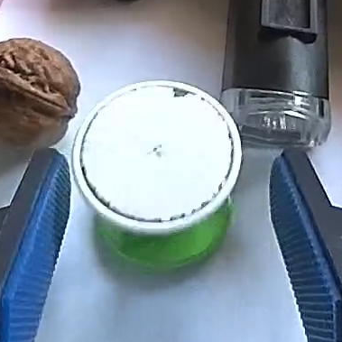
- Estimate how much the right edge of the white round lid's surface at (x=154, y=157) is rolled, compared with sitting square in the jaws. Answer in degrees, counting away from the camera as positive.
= -5
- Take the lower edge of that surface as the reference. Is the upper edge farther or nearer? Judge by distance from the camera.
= Farther.
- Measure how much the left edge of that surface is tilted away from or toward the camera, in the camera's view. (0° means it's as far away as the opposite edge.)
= Away by 6°.
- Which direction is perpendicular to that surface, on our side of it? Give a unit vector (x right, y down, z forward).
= [-0.07, -0.36, -0.93]
